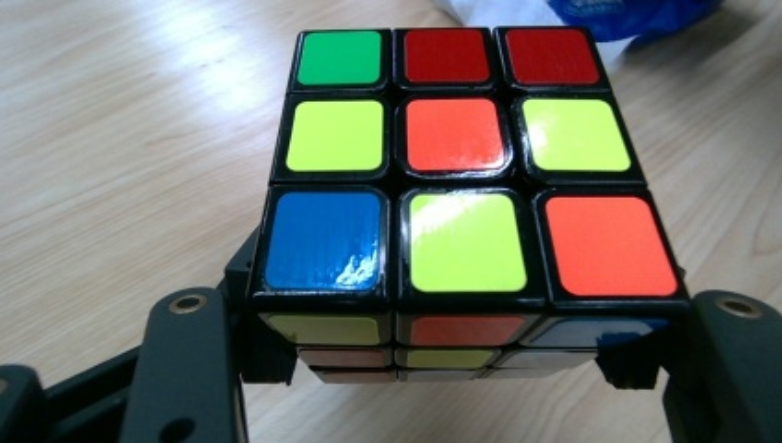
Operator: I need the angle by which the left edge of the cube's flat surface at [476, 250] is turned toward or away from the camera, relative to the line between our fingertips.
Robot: 1° away
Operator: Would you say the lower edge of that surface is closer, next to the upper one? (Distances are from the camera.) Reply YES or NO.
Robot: YES
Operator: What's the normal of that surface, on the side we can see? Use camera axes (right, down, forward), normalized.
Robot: (-0.02, -0.48, -0.88)
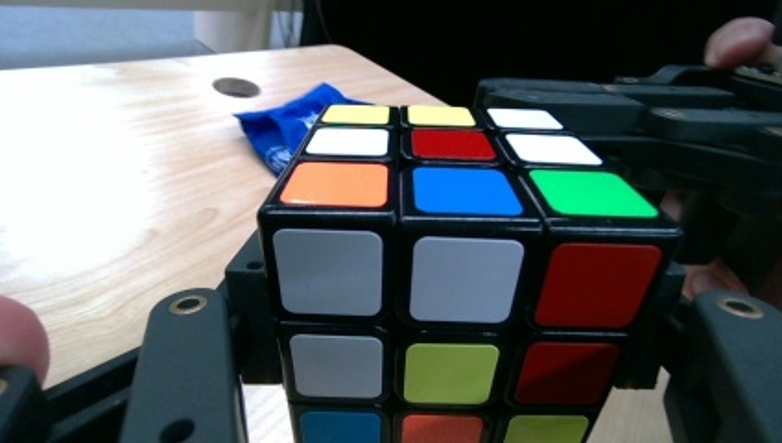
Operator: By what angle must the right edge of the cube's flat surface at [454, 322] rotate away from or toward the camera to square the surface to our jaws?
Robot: Turn it 2° away from the camera
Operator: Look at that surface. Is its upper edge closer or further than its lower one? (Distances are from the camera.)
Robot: Closer
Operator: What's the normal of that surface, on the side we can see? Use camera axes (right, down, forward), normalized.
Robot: (-0.03, 0.45, -0.89)
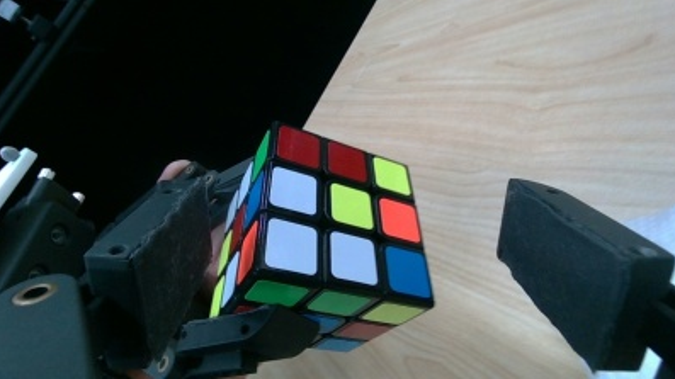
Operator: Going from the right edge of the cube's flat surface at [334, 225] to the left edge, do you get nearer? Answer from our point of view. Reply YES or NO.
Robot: YES
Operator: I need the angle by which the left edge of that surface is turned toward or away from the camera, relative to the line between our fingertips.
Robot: 22° toward
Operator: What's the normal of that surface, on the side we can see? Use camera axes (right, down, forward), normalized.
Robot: (0.41, -0.57, -0.72)
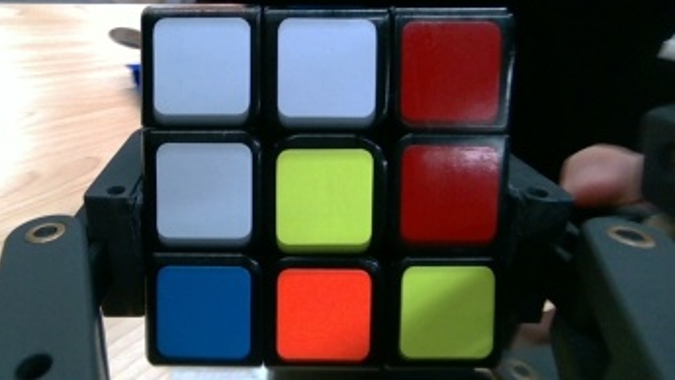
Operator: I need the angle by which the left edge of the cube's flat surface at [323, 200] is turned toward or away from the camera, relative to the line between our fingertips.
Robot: 5° away
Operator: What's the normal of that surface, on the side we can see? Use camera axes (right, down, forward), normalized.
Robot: (0.09, 0.21, -0.97)
